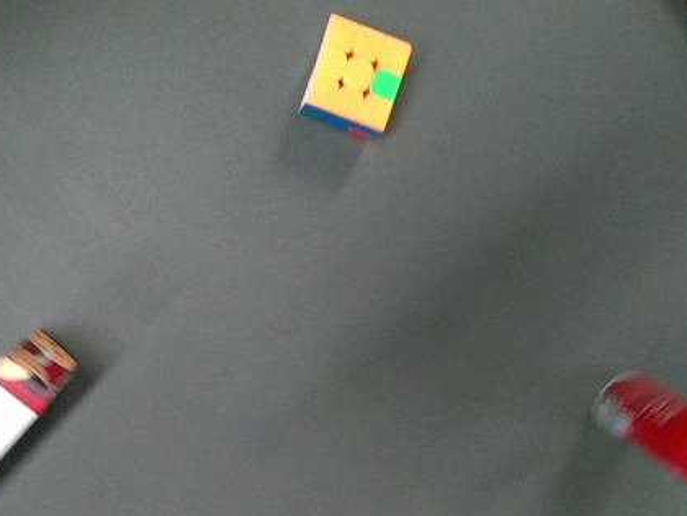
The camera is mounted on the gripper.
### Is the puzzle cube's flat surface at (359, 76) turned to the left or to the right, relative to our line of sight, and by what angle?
9 degrees to the right

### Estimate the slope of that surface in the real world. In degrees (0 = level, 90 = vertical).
2 degrees

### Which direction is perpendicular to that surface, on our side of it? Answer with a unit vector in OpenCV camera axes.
x=0.14, y=0.06, z=-0.99

